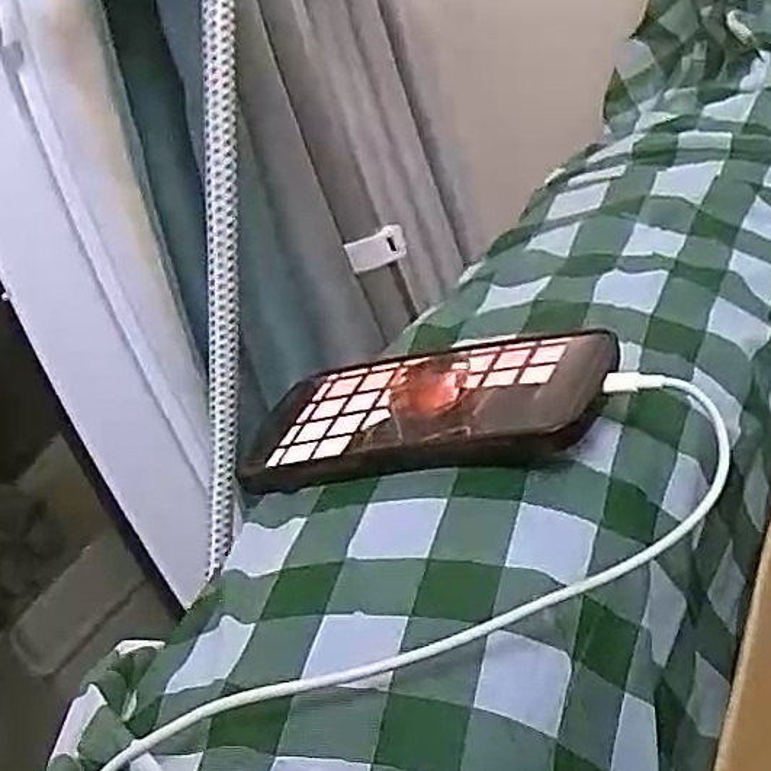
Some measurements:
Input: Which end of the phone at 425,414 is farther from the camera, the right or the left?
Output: Left
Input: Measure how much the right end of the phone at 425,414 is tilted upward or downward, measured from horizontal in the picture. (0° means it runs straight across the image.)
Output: Up by 12 degrees
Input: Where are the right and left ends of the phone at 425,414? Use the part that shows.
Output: 620,379 and 234,460
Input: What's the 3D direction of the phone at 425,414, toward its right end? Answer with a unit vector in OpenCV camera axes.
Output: x=0.90, y=-0.15, z=-0.41
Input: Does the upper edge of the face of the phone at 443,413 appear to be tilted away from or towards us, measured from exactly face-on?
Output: Away
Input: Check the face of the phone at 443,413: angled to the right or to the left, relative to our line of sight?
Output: Left
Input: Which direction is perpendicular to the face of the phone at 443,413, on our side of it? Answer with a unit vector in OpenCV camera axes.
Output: x=-0.34, y=-0.84, z=-0.43
